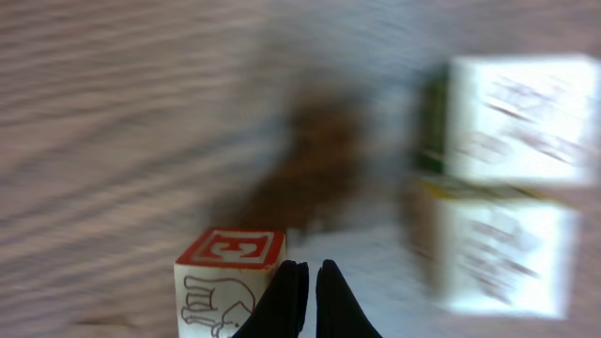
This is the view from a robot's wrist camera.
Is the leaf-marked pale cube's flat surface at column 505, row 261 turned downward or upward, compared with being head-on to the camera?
down

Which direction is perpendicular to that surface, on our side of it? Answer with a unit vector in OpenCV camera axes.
[-0.10, 0.17, -0.98]

